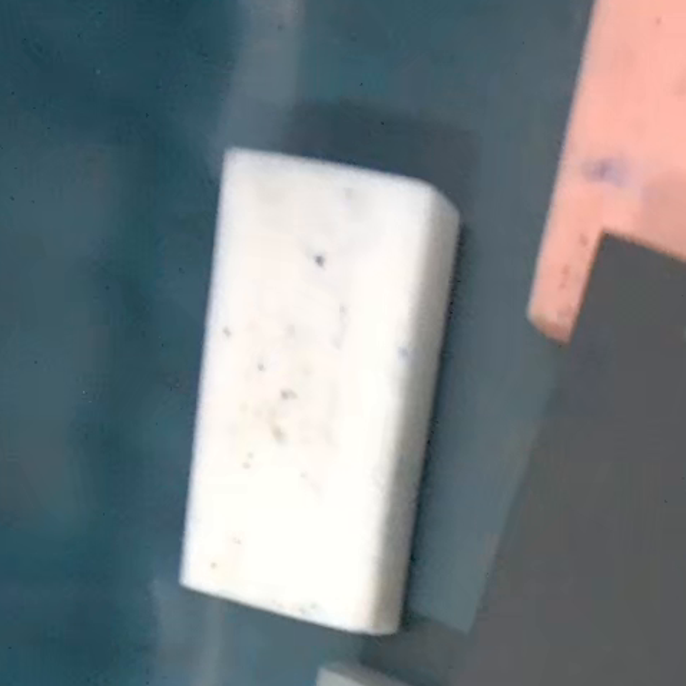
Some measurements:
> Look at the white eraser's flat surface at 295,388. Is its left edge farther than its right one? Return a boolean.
true
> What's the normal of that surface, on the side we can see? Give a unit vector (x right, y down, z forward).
x=-0.45, y=-0.18, z=-0.88
